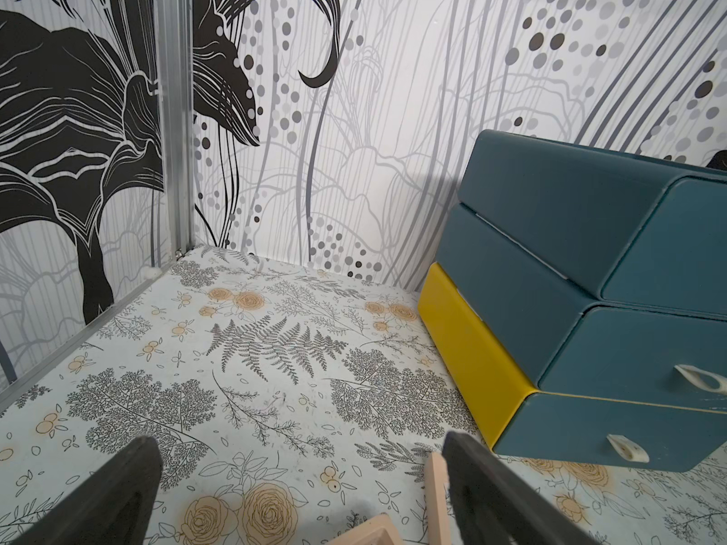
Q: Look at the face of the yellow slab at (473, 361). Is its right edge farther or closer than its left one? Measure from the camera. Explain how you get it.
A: Normal (right, down, forward): [-0.96, -0.11, -0.25]
Result: closer
